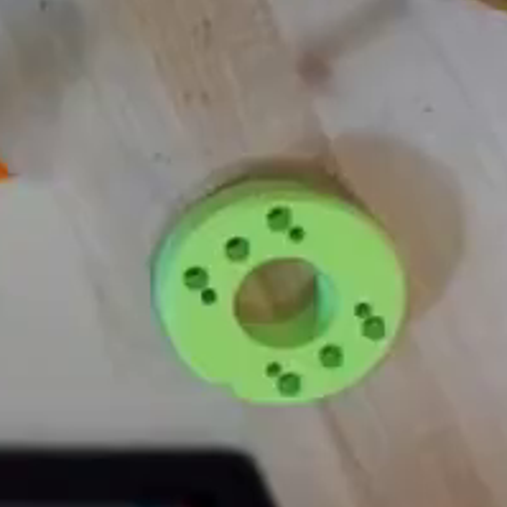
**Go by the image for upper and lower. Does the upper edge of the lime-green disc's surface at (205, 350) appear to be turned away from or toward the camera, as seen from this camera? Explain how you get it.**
Normal (right, down, forward): x=0.31, y=0.38, z=-0.87
Result: Toward.

